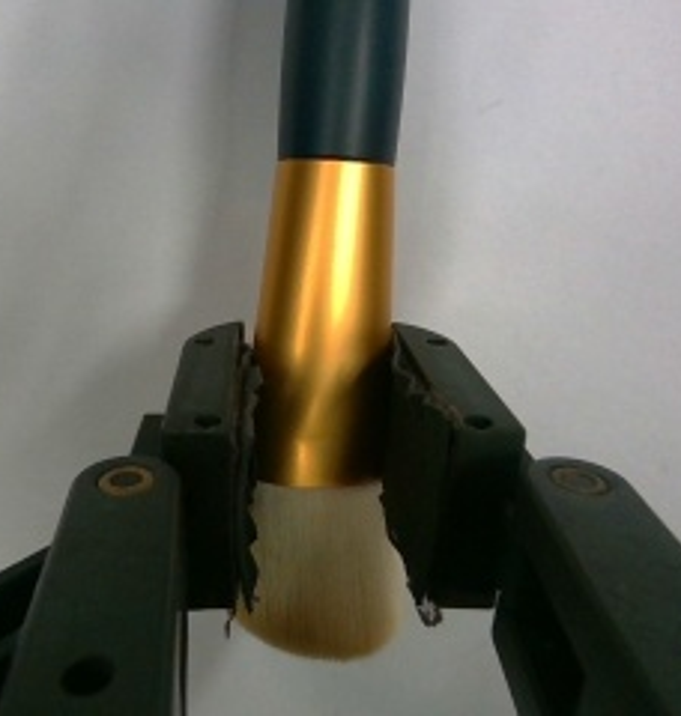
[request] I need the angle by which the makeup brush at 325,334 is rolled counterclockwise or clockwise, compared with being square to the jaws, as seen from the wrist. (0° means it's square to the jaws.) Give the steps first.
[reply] Ends: upper 336,0; lower 314,657
Axis, lower to upper (right, down, forward): x=0.03, y=-1.00, z=-0.09
Fingers: x=-0.13, y=-0.30, z=0.95
Result: Clockwise by 1°.
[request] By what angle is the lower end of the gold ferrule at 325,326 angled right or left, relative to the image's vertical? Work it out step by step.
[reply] Ends: lower 318,488; upper 333,160
Result: Left by 3°.
